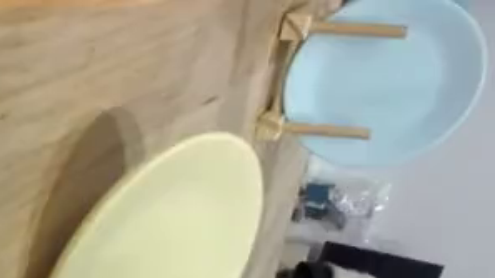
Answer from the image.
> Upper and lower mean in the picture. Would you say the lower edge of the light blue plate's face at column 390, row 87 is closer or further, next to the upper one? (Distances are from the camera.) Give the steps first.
Normal (right, down, forward): (-0.08, 0.19, -0.98)
Result: further
